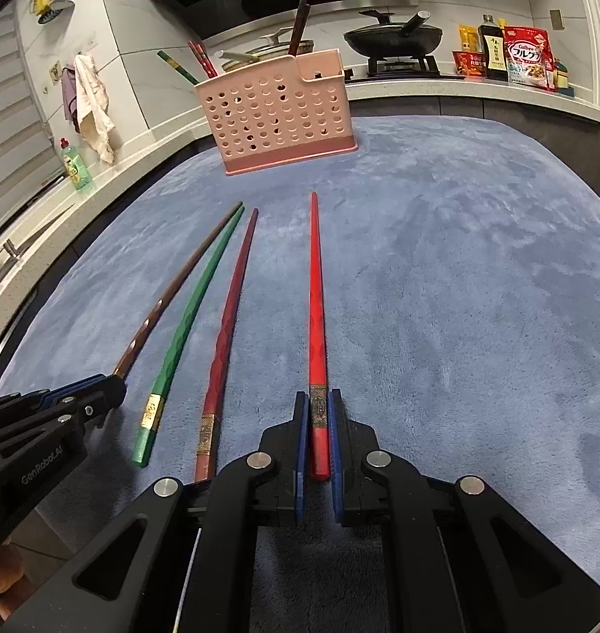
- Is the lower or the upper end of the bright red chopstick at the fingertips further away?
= Upper
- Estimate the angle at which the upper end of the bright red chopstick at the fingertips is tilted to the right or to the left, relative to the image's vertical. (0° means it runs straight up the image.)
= 1 degree left
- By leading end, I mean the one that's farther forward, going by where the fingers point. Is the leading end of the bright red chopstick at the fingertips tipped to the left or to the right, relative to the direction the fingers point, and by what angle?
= 2 degrees left
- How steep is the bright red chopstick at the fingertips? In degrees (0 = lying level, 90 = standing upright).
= 2 degrees
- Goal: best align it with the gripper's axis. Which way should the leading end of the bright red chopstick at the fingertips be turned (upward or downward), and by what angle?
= Turn it 33 degrees down
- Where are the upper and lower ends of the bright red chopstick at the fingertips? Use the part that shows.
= (x=313, y=192) and (x=320, y=481)
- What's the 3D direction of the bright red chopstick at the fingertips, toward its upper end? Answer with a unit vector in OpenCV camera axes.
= (0.02, -0.71, 0.70)
